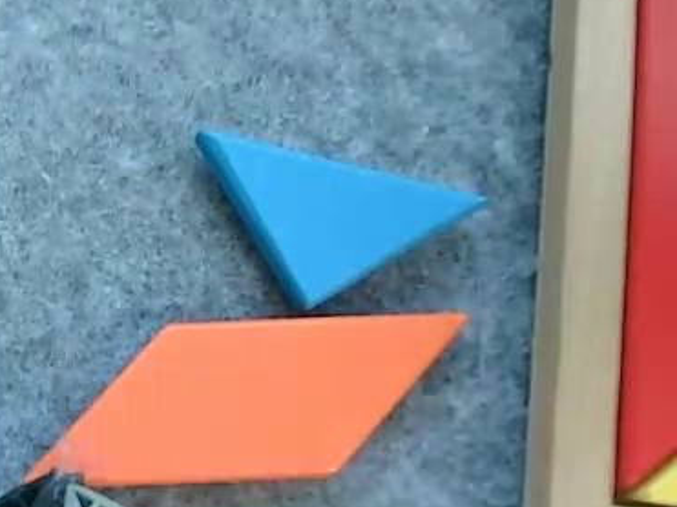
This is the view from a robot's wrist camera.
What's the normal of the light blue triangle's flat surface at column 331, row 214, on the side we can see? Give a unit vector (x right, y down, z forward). (0.26, -0.18, -0.95)
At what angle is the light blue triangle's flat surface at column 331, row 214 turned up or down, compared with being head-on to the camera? 13° up
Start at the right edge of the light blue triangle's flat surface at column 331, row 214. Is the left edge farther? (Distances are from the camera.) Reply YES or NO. NO
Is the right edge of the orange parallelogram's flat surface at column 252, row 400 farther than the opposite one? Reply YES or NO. YES
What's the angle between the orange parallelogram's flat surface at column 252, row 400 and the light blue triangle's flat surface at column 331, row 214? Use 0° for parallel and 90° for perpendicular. 3°
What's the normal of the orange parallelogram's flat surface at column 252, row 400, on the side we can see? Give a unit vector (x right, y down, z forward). (0.27, -0.23, -0.93)
